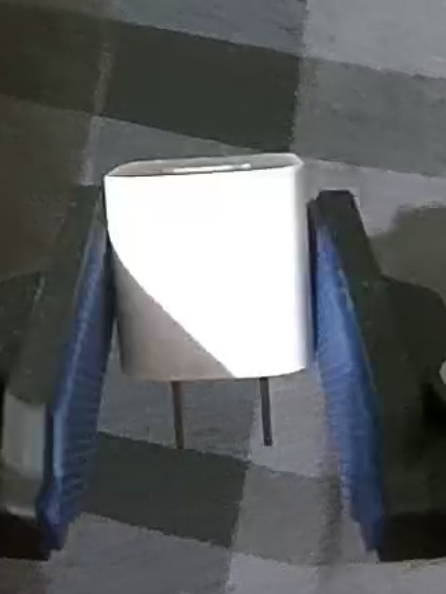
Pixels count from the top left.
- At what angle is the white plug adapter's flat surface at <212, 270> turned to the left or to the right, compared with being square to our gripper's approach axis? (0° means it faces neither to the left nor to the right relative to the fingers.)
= 7° to the left
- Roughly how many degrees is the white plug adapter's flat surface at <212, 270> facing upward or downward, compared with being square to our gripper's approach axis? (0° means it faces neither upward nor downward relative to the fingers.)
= 19° upward
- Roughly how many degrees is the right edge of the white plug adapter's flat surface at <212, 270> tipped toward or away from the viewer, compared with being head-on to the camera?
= 6° toward the viewer
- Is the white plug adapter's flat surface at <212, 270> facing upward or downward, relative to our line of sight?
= downward
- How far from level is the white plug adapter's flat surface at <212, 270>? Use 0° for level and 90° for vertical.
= 10°
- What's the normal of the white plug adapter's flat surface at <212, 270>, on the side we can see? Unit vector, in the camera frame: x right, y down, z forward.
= [-0.10, 0.28, -0.96]
